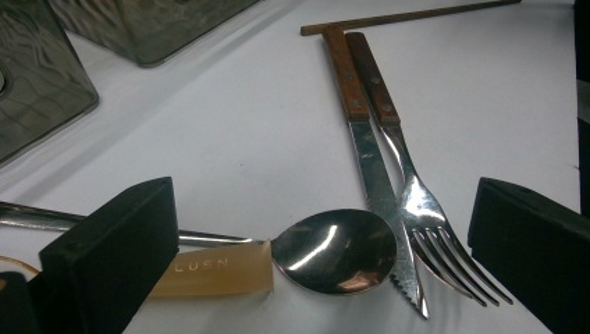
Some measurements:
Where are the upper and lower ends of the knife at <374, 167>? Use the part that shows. <328, 27> and <421, 319>
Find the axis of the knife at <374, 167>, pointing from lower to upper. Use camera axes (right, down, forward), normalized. (-0.12, -0.82, 0.55)
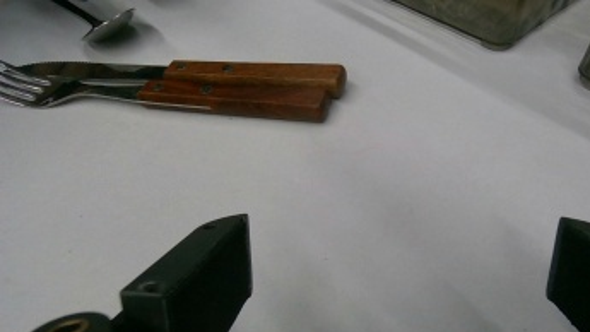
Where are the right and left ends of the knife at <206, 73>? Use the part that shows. <346, 76> and <20, 69>
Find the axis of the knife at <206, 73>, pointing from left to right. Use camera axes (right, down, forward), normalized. (0.92, 0.06, -0.38)
